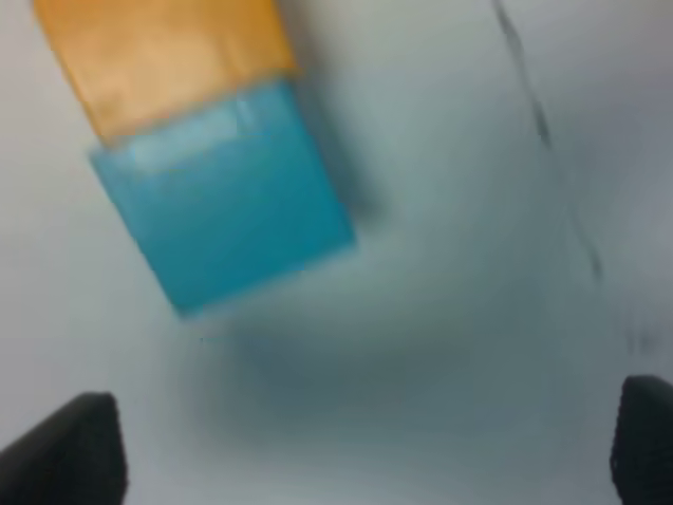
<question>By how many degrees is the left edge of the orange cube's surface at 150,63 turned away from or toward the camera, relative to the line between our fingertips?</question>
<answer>toward the camera by 3°</answer>
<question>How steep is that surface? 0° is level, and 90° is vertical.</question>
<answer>1°</answer>
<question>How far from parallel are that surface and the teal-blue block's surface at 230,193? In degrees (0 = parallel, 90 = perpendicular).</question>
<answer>0°</answer>
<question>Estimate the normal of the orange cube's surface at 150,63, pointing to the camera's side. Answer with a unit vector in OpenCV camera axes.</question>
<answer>x=0.06, y=0.24, z=-0.97</answer>
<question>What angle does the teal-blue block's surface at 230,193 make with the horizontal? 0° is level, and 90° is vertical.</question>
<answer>1°</answer>
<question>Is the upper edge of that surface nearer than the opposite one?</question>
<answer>yes</answer>
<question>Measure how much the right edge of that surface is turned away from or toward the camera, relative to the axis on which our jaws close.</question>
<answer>away from the camera by 4°</answer>
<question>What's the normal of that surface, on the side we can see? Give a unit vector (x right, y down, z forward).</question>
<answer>x=0.07, y=0.24, z=-0.97</answer>
